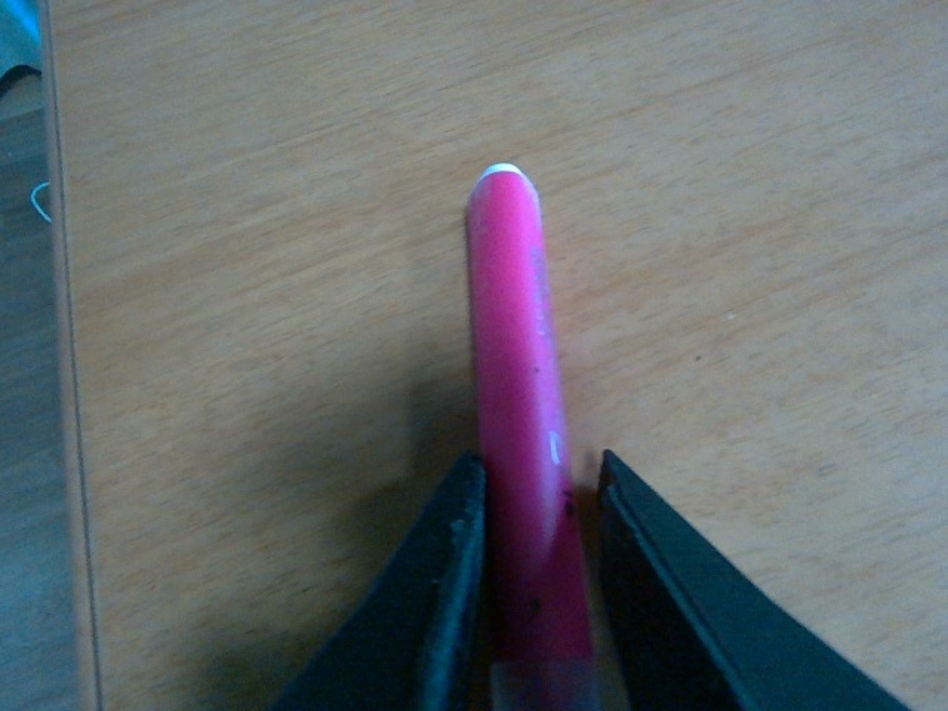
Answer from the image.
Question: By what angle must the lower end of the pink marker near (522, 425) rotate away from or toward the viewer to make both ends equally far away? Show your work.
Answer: Ends: lower (546, 710); upper (499, 164)
Axis, upper to lower (right, down, forward): (0.04, 0.88, -0.47)
Result: turn it 26° away from the viewer

